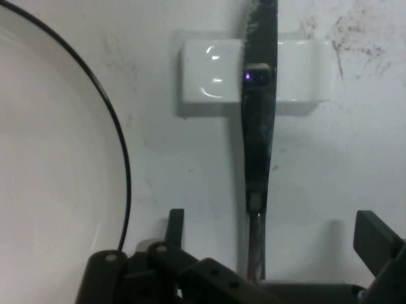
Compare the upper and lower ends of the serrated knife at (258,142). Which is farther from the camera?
Lower.
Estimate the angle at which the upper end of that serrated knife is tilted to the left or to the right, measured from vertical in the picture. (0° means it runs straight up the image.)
Right by 1 degree.
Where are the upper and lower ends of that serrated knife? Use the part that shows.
(262,0) and (255,282)
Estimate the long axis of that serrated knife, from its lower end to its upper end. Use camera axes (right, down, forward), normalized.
x=-0.01, y=-0.97, z=-0.26
